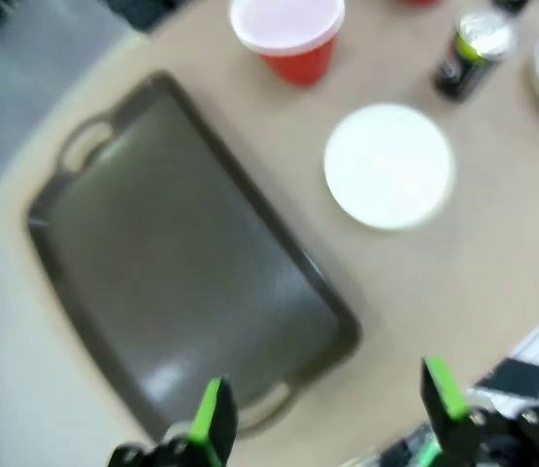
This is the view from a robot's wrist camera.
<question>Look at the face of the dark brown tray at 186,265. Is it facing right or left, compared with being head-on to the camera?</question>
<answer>left</answer>
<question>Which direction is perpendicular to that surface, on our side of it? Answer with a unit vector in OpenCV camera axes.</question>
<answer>(-0.20, -0.05, -0.98)</answer>
